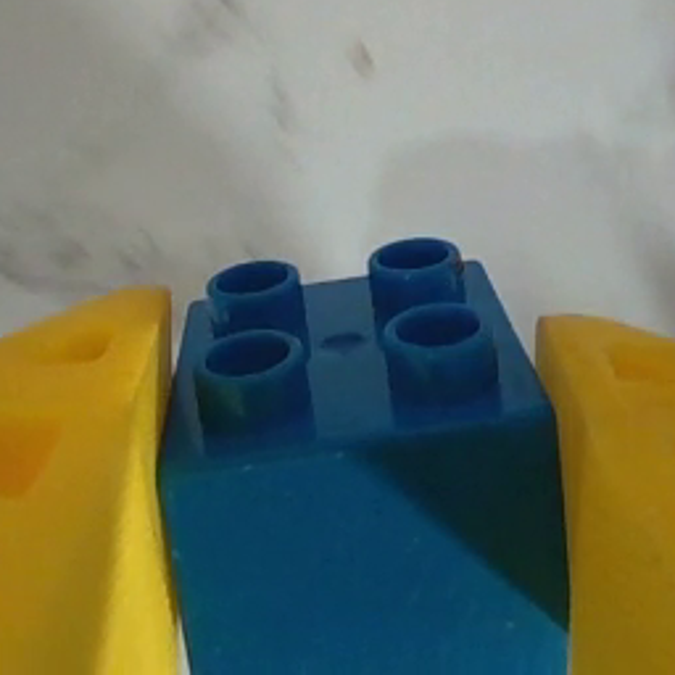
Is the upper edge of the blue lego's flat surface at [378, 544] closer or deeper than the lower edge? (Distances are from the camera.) Closer
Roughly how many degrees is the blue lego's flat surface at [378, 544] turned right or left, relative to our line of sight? Right by 7 deg
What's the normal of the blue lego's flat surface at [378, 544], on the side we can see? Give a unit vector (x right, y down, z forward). x=0.06, y=0.43, z=-0.90
